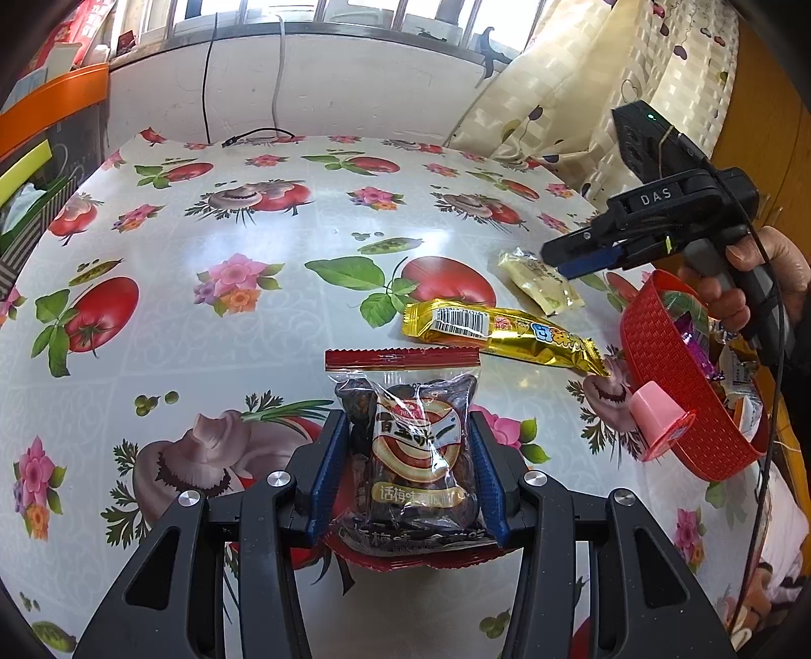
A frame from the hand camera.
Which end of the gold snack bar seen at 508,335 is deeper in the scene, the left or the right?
The right end
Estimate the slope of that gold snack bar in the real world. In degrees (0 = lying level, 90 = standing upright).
3°
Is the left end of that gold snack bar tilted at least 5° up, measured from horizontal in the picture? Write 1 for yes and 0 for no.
1
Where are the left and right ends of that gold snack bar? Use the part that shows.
404,311 and 611,361
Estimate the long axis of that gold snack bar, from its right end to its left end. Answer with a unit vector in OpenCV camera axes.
[-0.96, -0.20, -0.18]
